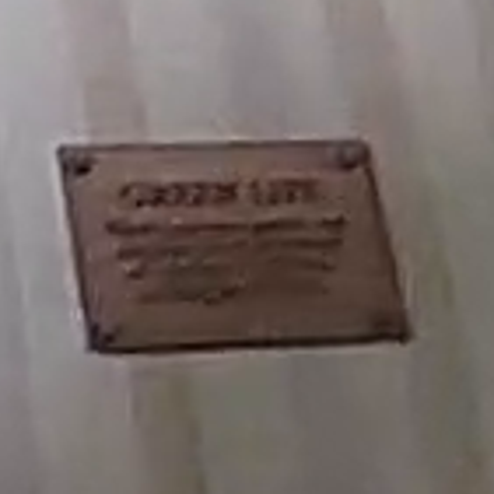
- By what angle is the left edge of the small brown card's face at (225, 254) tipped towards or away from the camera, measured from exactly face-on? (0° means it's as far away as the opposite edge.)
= towards by 20°
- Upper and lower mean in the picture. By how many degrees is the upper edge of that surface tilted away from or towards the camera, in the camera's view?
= away by 29°
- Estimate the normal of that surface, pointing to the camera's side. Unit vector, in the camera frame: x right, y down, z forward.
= (0.31, -0.47, -0.83)
